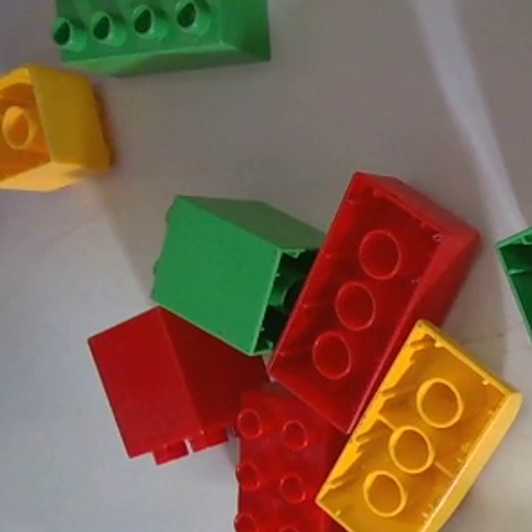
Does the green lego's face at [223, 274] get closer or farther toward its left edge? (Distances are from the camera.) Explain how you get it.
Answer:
Normal (right, down, forward): [-0.67, 0.04, -0.74]
Result: Farther
